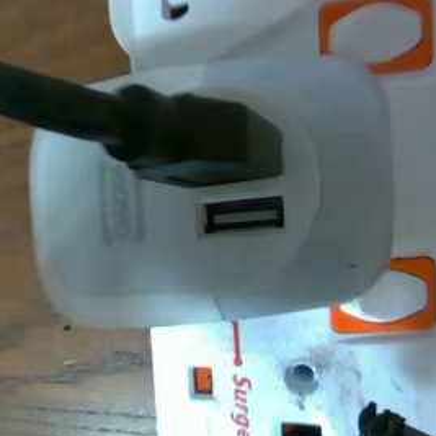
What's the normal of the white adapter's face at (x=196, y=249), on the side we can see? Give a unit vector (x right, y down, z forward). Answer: (-0.20, 0.02, -0.98)
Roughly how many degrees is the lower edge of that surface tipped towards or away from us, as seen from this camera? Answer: 5 degrees away.
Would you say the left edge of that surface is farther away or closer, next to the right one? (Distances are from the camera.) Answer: Farther away.
